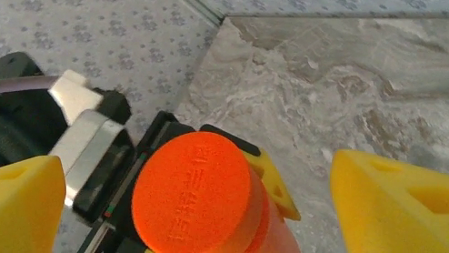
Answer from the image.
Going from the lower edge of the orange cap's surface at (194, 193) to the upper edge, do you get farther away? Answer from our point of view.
yep
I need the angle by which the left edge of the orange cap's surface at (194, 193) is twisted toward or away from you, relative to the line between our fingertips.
15° away
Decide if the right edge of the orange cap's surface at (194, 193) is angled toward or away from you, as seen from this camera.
toward
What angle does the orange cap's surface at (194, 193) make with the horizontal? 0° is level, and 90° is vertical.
28°
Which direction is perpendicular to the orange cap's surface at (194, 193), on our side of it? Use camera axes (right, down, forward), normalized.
x=-0.21, y=-0.49, z=-0.85
